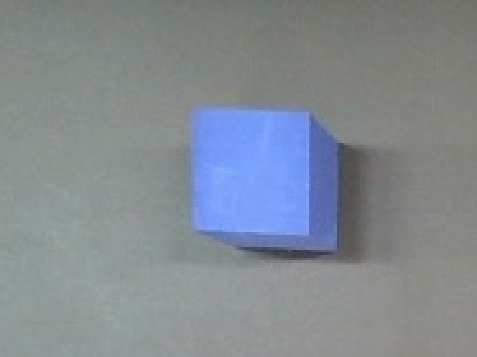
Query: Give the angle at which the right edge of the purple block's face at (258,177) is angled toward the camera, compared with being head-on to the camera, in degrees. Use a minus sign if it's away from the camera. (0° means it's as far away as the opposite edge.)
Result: 18
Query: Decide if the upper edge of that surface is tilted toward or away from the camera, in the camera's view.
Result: away
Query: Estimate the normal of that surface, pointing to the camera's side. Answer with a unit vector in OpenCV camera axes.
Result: (-0.31, -0.16, -0.94)
